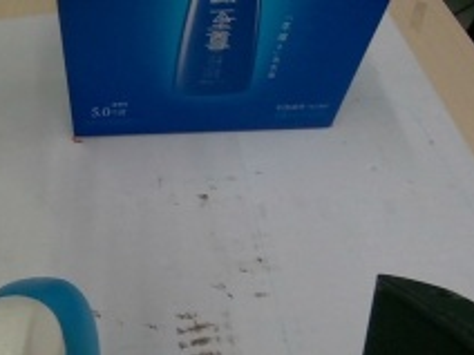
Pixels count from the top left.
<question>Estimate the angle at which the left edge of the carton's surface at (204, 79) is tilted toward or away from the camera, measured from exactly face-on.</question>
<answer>toward the camera by 9 degrees</answer>
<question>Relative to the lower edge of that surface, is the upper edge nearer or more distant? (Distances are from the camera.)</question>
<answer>nearer</answer>
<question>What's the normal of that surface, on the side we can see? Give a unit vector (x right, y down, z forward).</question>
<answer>[0.15, 0.74, -0.66]</answer>
